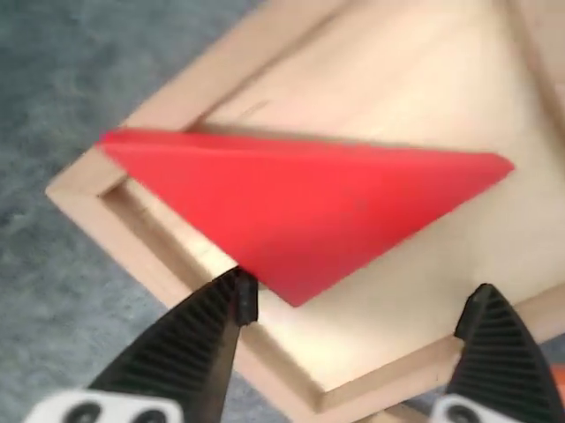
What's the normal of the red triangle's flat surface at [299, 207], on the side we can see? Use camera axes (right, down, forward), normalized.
x=-0.03, y=0.50, z=-0.87
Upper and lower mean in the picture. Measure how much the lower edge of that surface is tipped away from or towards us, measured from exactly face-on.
29° away.
